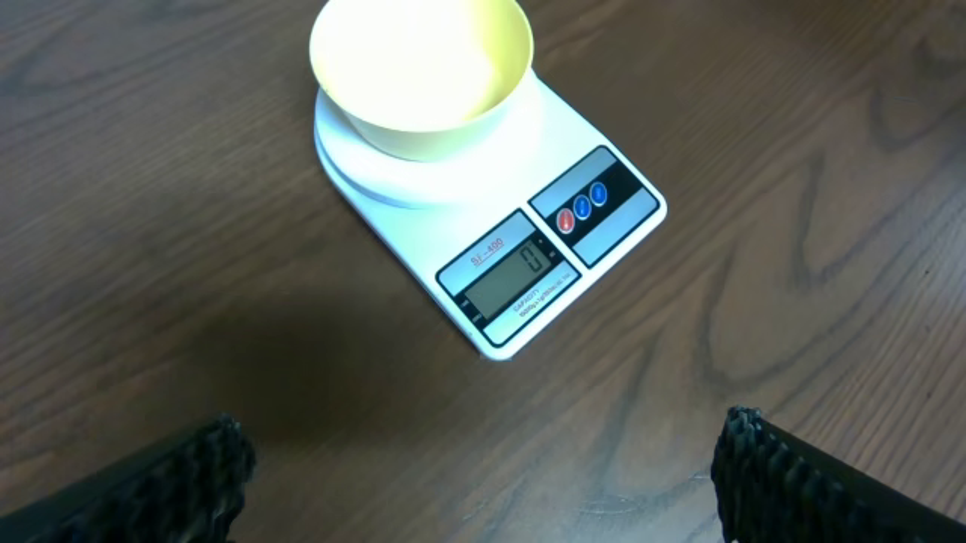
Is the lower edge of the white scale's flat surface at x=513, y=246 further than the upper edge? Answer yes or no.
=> No.
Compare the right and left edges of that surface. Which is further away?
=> Right.
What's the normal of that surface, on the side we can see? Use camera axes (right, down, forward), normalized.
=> x=0.09, y=-0.31, z=-0.94
